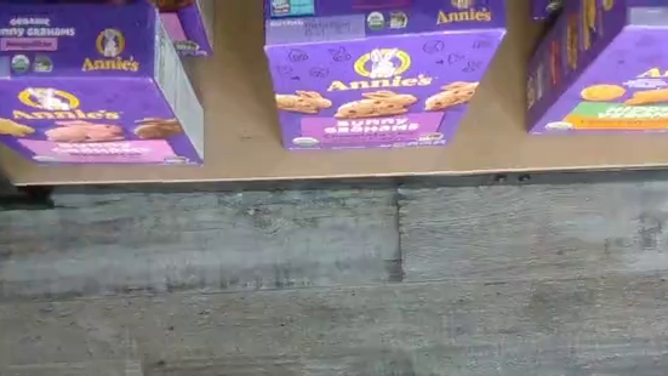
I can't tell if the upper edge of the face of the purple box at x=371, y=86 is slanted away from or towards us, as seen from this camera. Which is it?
towards
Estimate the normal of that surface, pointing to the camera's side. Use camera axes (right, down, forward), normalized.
(0.06, 0.96, -0.27)
